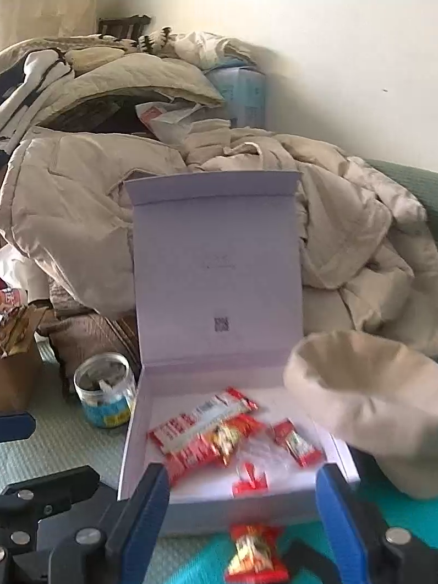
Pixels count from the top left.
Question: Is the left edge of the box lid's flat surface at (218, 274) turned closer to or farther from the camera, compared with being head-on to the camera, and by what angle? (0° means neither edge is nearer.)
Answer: closer by 1 deg

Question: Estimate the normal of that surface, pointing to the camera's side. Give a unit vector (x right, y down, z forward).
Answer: [0.02, -0.07, -1.00]

